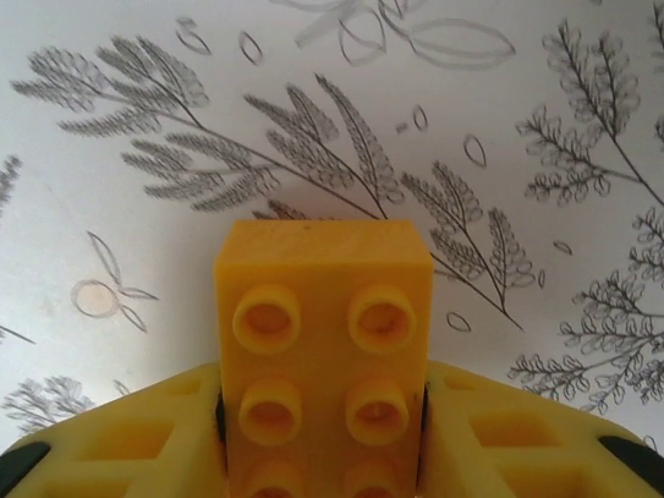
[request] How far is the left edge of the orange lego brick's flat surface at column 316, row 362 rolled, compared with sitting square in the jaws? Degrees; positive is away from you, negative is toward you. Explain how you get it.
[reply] Normal (right, down, forward): x=0.04, y=0.34, z=-0.94
Line between the fingertips: x=1.00, y=-0.02, z=0.03
Result: 0
